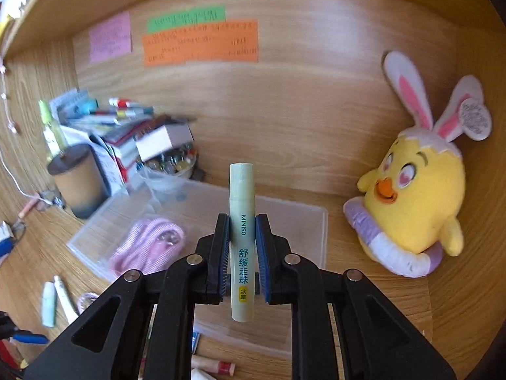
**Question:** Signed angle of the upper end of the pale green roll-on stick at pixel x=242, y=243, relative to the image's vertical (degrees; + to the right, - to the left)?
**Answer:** 0

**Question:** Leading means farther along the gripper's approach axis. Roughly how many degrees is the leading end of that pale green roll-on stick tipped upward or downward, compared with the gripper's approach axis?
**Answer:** 65° up

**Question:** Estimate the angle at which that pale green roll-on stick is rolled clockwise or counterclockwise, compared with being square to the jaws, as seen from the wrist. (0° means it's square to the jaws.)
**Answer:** 1° CCW

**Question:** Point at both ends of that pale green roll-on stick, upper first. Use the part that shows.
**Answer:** x=241, y=163 and x=242, y=321

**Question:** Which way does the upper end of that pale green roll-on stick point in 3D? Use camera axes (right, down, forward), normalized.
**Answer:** (-0.02, -1.00, 0.08)

